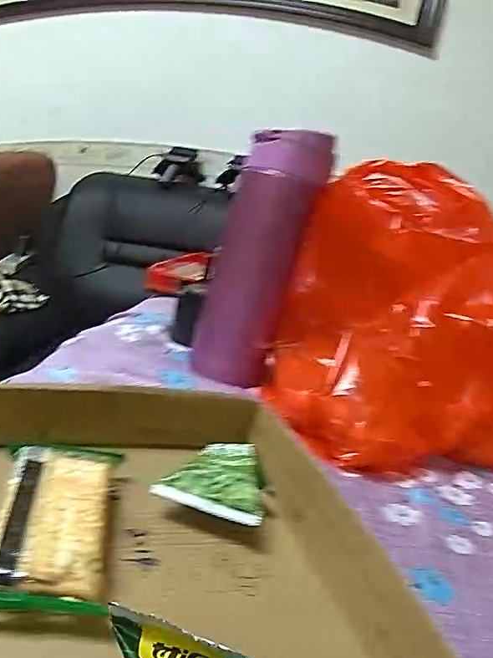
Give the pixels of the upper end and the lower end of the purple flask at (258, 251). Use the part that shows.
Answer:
(297, 124) and (220, 382)
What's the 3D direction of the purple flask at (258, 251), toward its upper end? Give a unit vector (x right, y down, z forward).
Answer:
[0.27, -0.95, -0.14]
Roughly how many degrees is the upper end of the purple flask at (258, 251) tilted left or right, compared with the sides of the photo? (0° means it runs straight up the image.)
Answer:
17° right.
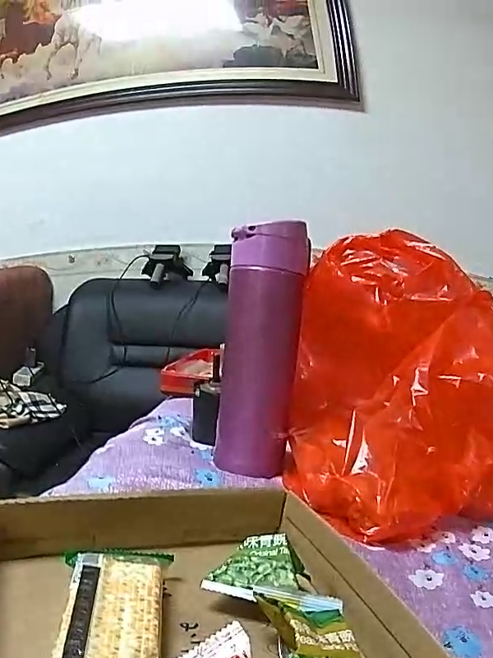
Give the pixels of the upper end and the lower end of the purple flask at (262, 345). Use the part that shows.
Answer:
(273, 217) and (246, 475)
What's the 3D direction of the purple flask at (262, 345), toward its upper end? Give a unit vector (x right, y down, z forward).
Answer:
[0.11, -0.99, 0.03]
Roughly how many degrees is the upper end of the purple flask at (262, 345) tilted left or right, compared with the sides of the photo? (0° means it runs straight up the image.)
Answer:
6° right.
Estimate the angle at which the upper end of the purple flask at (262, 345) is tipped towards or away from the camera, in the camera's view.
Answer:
0°.
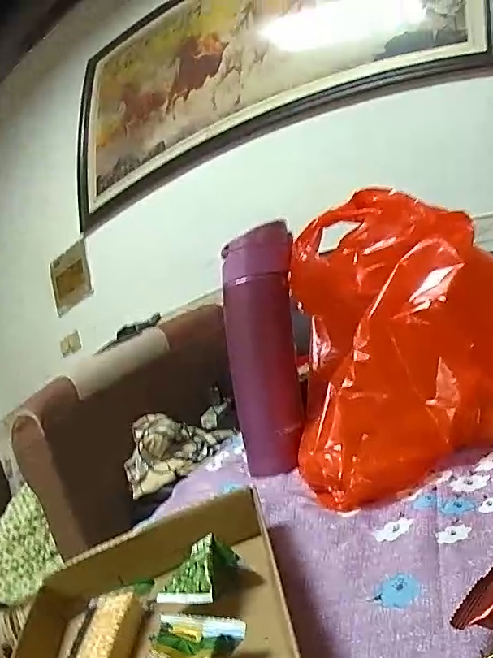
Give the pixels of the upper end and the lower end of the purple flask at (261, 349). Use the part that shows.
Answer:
(251, 225) and (284, 472)
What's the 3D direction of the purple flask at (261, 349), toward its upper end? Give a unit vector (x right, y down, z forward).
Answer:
[-0.19, -0.98, 0.05]
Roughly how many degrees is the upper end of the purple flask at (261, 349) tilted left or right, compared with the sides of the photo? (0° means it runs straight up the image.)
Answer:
8° left.
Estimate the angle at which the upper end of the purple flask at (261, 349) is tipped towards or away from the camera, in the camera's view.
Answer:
0°.
